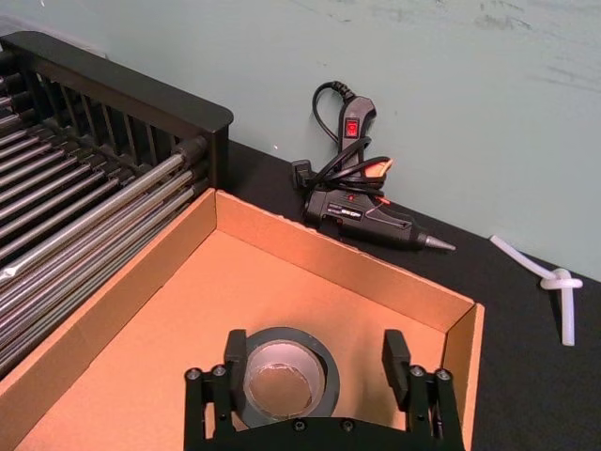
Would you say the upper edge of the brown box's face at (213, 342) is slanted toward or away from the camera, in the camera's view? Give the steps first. Normal (right, down, forward): [0.13, -0.71, -0.69]
Result: away from the camera
